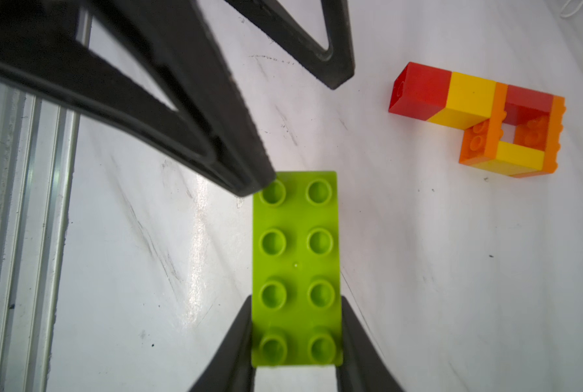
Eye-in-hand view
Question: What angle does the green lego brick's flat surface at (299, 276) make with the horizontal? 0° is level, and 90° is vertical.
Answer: 2°

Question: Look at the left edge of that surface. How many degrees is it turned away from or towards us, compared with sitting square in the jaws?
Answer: 2° away

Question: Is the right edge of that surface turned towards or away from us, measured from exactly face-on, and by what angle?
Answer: 2° towards

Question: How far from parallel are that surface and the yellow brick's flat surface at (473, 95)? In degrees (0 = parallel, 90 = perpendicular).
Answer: 4°

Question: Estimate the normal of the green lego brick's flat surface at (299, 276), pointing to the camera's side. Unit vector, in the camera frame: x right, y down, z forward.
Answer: x=-0.06, y=-0.10, z=-0.99

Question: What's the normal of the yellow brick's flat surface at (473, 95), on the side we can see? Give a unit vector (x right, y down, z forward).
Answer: x=-0.05, y=-0.04, z=-1.00

